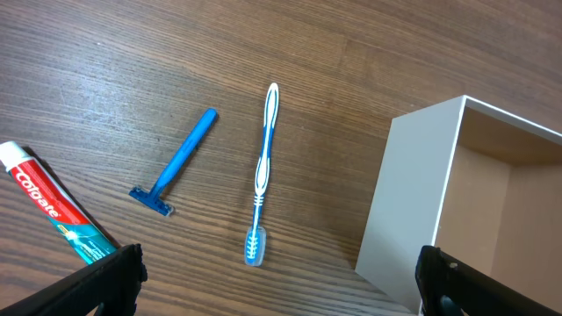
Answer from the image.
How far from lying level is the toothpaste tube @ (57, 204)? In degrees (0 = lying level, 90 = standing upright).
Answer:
5 deg
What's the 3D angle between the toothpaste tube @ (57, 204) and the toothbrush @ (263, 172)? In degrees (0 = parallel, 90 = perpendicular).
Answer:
46 deg
